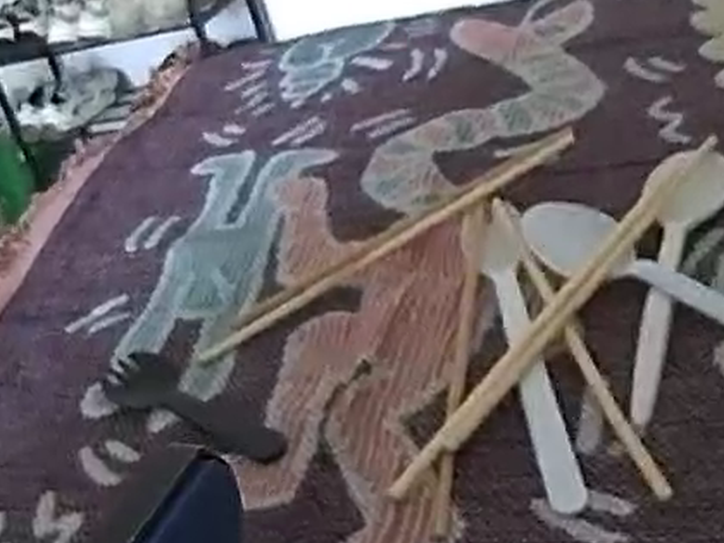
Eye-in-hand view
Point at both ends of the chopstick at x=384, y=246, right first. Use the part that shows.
x=575, y=135 and x=195, y=359
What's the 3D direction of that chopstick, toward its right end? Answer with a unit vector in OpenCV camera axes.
[0.85, -0.50, 0.13]
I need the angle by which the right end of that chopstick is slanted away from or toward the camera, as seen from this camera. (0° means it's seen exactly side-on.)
away by 9°
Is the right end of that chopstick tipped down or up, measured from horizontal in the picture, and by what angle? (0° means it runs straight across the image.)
up by 31°
